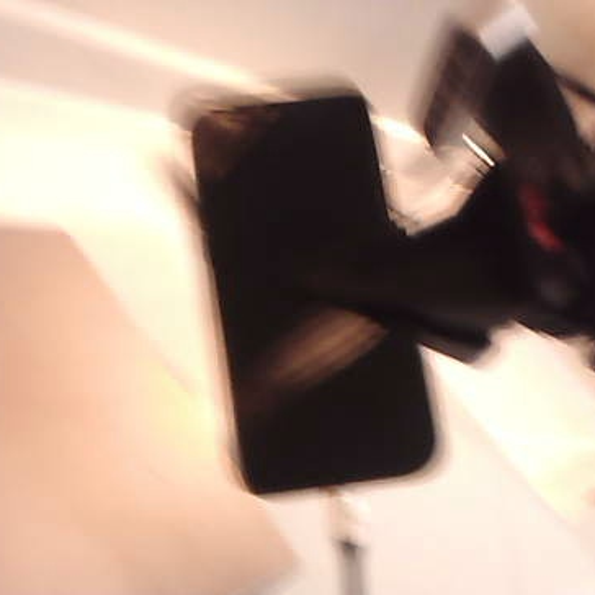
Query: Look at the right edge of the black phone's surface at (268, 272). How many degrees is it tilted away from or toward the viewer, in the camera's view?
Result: 8° away
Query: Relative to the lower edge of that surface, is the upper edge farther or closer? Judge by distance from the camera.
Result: farther
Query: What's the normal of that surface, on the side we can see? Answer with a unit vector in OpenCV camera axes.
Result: [0.17, -0.21, -0.96]
